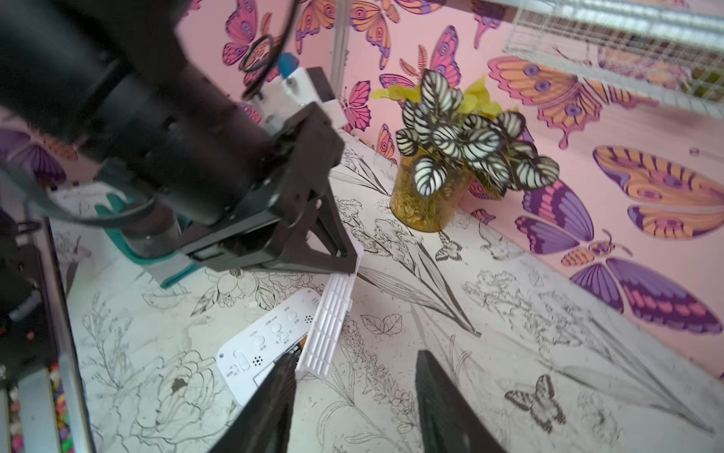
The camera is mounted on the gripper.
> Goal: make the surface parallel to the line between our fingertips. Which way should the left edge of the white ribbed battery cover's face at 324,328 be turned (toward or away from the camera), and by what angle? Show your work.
Normal (right, down, forward): (0.78, -0.20, -0.59)
Line between the fingertips: (1.00, 0.01, 0.02)
Result: turn it away from the camera by 50°
